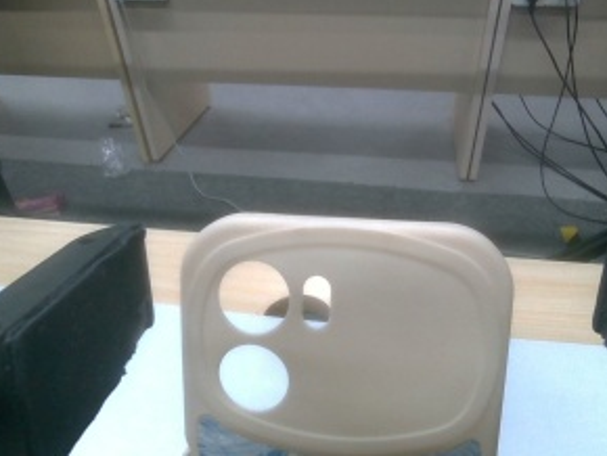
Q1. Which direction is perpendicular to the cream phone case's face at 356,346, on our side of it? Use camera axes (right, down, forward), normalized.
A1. [-0.14, 0.18, -0.97]

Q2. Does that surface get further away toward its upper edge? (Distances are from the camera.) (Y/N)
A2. N

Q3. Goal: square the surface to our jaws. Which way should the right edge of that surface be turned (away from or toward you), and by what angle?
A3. turn it 5 degrees away from me

